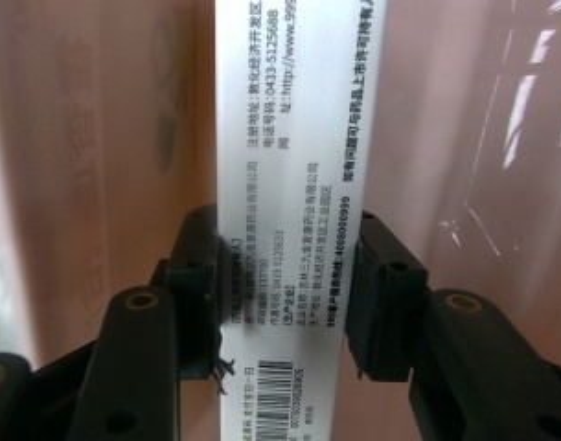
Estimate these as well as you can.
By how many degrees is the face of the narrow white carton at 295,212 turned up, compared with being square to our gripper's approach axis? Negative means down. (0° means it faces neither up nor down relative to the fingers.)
-3
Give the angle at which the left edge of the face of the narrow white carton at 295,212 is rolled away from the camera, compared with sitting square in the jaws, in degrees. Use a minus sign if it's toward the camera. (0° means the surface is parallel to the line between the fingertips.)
2
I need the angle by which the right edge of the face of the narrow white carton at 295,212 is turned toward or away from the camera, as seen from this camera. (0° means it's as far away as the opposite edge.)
6° away
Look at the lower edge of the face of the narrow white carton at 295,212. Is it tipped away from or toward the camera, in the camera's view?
away
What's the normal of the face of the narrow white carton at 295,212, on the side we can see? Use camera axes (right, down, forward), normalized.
x=0.06, y=0.35, z=-0.94
